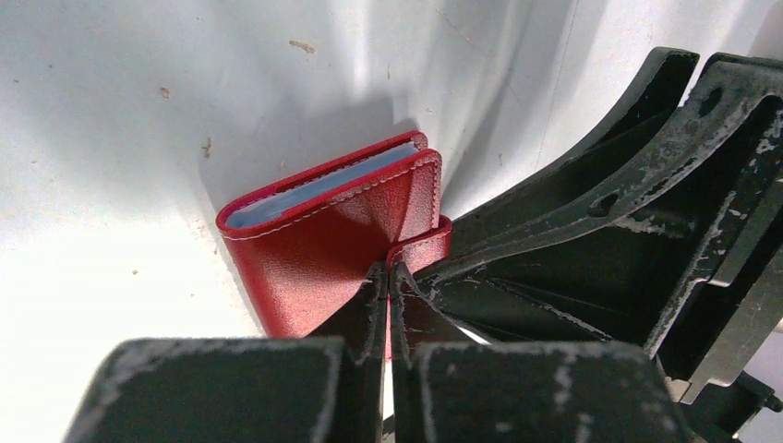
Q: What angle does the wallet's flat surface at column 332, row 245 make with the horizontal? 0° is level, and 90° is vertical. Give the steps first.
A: Normal (right, down, forward): [0.56, 0.49, -0.67]
Up: [0.56, 0.52, -0.65]
Result: 2°.
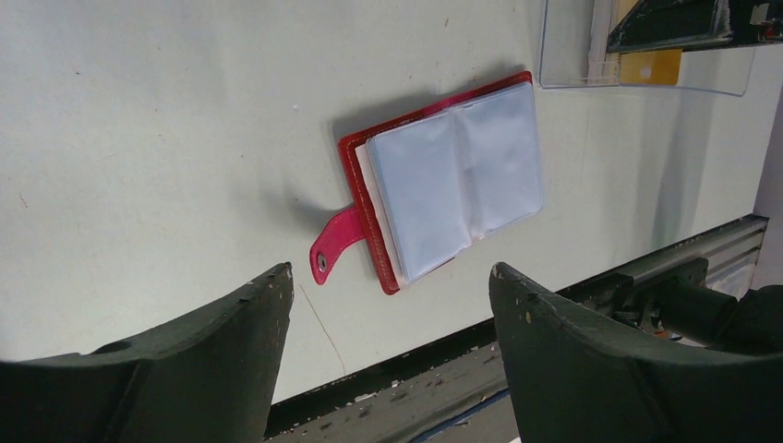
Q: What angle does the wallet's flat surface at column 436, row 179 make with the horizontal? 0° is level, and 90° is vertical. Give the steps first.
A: Normal (right, down, forward): [0.53, 0.18, -0.83]
Up: [0.51, 0.22, -0.83]
Result: 2°.
